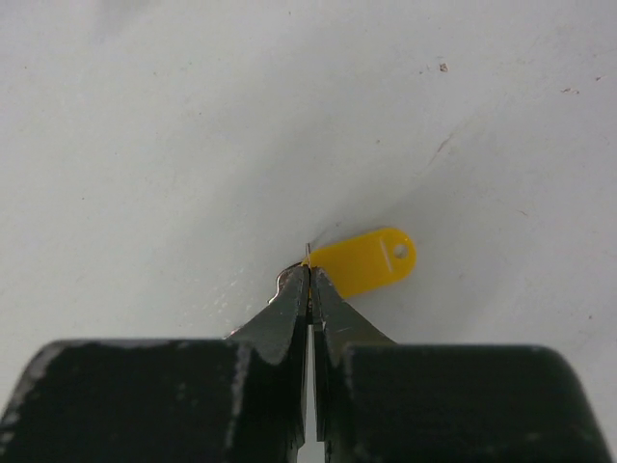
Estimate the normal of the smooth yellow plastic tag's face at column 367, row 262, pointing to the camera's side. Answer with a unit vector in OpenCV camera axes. [0.03, -0.14, -0.99]
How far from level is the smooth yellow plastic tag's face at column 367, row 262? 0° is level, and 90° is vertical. 2°
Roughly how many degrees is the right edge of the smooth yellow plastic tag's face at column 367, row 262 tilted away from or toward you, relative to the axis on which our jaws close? 3° away
